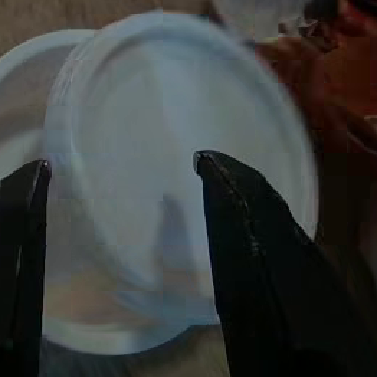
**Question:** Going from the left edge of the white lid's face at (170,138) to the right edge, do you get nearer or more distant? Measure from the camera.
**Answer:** more distant

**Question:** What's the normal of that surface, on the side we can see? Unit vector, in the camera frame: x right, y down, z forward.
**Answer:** x=0.62, y=0.00, z=-0.78

